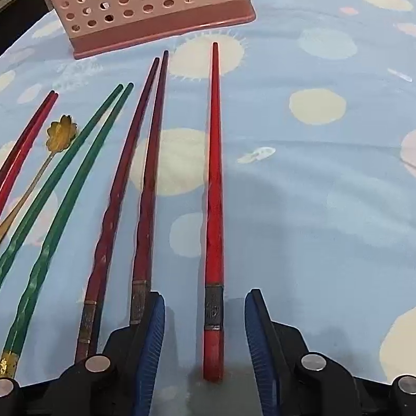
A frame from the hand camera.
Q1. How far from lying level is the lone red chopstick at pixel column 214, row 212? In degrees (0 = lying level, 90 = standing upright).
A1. 0°

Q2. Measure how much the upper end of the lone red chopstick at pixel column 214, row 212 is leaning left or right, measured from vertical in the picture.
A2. 0°

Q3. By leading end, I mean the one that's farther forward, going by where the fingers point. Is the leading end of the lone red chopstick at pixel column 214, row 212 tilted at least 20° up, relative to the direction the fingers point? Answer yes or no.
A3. yes

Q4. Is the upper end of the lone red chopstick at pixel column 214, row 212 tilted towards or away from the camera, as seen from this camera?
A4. away from the camera

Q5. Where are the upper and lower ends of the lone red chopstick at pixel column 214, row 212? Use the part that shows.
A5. column 214, row 42 and column 212, row 382

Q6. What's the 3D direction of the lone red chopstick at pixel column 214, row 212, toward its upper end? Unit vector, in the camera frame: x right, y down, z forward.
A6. (0.02, -0.83, 0.56)

